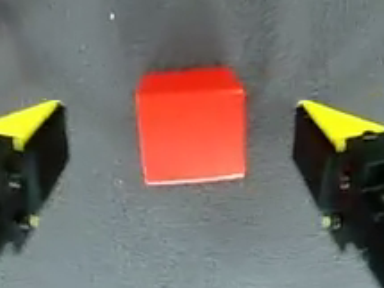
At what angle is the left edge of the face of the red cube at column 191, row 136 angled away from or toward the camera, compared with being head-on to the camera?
toward by 3°
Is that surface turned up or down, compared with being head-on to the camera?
down
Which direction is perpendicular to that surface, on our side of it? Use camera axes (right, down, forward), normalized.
x=0.04, y=0.42, z=-0.90
